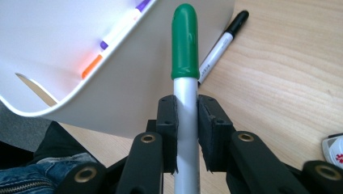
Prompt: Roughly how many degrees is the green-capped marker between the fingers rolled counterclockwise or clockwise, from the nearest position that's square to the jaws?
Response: 2° counterclockwise

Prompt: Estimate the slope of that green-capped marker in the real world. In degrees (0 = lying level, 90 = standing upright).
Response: 16°

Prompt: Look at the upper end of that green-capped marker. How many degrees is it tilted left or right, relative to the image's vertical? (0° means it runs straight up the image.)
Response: 2° left

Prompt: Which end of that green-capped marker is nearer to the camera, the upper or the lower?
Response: the lower end

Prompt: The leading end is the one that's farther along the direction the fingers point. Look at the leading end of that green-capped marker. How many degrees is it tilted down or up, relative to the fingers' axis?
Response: 68° up

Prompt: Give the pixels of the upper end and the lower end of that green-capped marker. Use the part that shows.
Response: 183,4 and 186,79

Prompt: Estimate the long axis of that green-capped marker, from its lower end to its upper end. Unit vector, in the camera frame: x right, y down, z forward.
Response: [-0.02, -1.00, 0.08]

